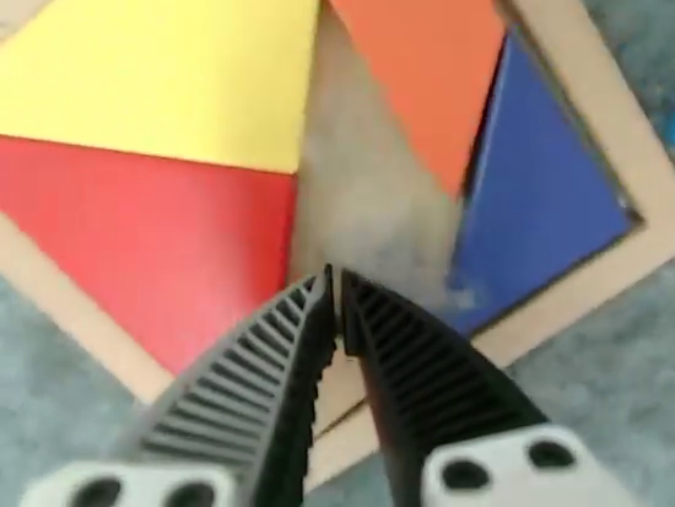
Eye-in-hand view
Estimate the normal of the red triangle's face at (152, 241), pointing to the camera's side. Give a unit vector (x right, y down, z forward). (-0.05, 0.34, -0.94)
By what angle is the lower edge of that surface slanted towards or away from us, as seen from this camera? 20° away.
